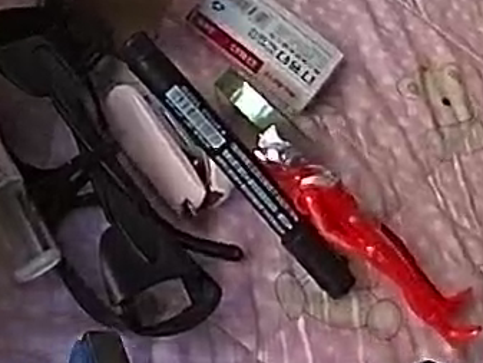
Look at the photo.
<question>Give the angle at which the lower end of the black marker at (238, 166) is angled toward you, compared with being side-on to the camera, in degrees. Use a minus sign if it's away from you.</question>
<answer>-14</answer>
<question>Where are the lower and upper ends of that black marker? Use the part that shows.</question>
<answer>(346, 295) and (127, 39)</answer>
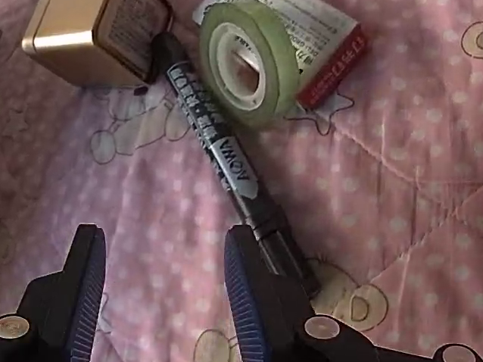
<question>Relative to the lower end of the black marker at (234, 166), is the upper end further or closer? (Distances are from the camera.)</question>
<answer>Further</answer>
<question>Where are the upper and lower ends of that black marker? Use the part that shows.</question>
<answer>(156, 36) and (308, 298)</answer>
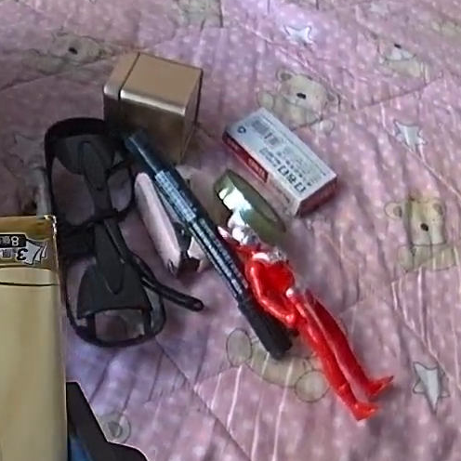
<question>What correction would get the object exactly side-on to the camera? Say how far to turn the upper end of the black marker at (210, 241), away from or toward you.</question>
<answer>Turn it toward me by 4°</answer>
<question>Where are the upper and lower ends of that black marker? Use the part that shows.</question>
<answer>(129, 130) and (282, 358)</answer>
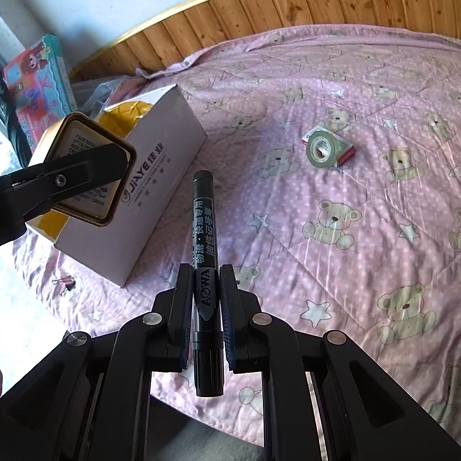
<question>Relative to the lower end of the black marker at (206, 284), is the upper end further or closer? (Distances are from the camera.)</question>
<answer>Further</answer>
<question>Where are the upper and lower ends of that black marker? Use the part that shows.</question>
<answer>(203, 170) and (209, 396)</answer>
